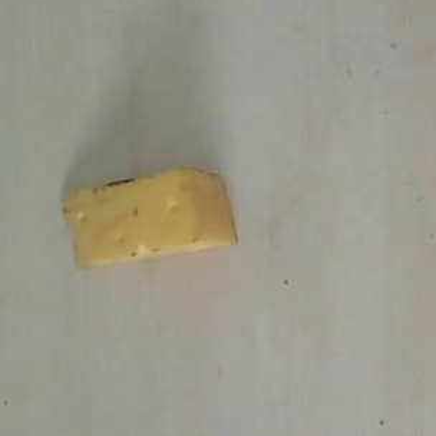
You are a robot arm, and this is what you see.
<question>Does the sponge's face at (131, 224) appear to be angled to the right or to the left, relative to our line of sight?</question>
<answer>Left</answer>
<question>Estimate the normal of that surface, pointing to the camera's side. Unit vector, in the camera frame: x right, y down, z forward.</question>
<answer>[-0.64, 0.02, -0.77]</answer>
